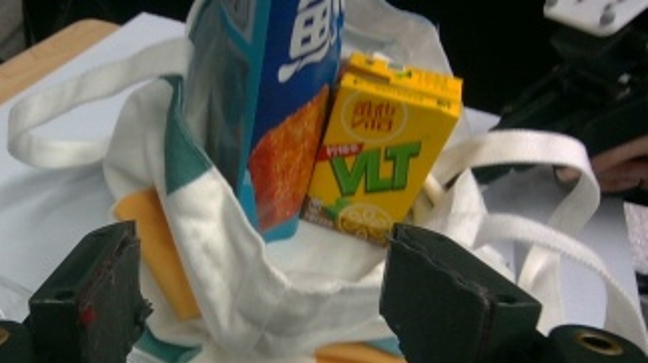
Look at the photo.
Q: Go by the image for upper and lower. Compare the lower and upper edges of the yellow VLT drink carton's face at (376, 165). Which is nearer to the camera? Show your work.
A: Normal (right, down, forward): (-0.20, 0.58, -0.79)
Result: The upper edge
